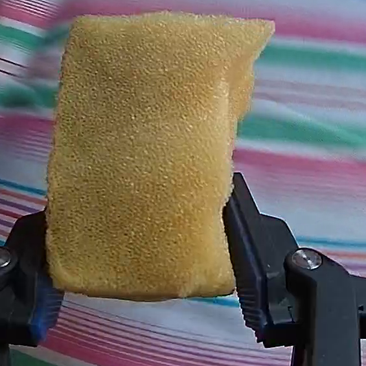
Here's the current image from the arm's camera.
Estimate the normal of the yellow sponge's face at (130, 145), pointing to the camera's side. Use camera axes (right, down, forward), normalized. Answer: [-0.07, -0.23, -0.97]
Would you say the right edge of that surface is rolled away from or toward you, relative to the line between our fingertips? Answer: toward
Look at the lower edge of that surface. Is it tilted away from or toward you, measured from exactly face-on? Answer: toward
